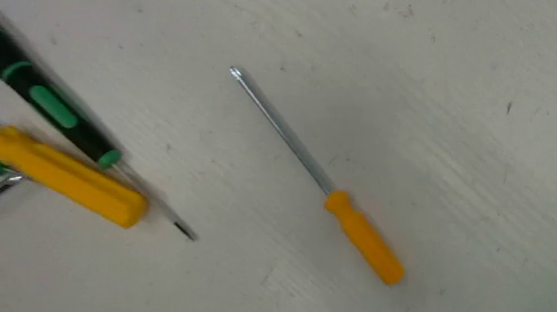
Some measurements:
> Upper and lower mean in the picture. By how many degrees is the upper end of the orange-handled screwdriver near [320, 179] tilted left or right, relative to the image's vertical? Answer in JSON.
{"direction": "left", "degrees": 37}
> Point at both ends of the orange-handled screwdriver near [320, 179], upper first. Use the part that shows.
[234, 65] and [398, 281]
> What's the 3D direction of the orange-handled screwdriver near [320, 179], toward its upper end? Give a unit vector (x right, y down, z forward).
(-0.60, -0.78, 0.16)
